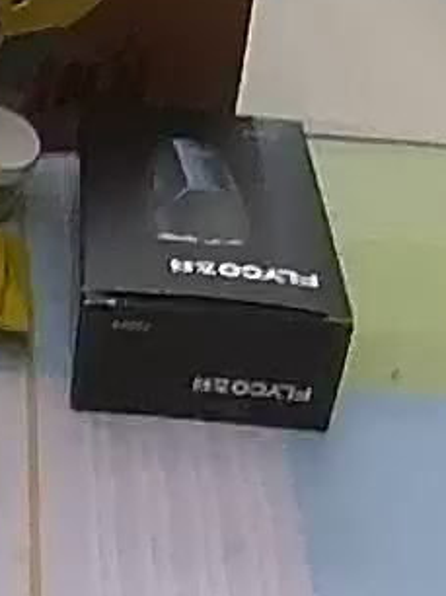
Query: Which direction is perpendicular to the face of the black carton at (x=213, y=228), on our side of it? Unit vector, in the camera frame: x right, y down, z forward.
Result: (0.14, -0.83, -0.53)
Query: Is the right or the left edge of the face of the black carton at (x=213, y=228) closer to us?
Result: the left edge
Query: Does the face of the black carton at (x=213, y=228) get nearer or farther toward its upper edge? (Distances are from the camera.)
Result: farther
